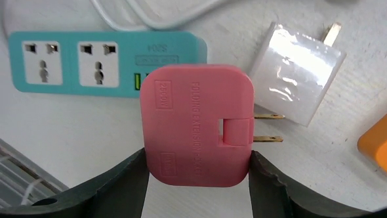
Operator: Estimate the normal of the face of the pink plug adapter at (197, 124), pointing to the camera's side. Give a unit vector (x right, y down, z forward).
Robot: x=-0.12, y=0.24, z=-0.96
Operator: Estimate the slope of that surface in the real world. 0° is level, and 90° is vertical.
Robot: 9 degrees
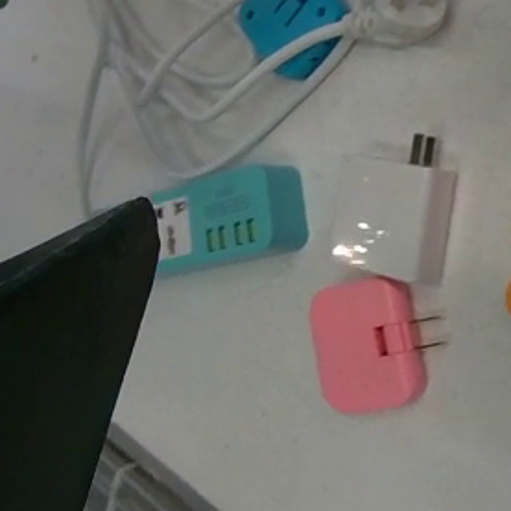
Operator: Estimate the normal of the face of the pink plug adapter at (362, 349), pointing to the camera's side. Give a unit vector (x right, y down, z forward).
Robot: x=-0.66, y=0.02, z=-0.75
